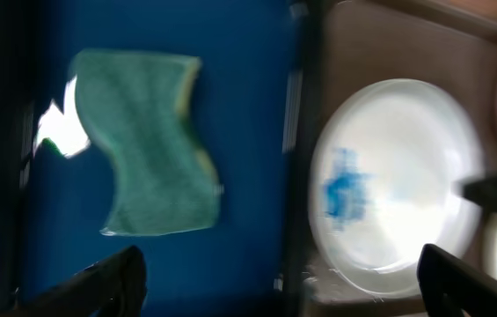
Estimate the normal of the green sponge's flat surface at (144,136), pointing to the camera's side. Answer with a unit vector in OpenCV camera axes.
(0.20, 0.08, -0.98)

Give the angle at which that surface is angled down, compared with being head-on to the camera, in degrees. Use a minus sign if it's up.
0

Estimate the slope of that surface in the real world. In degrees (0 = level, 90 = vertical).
2 deg

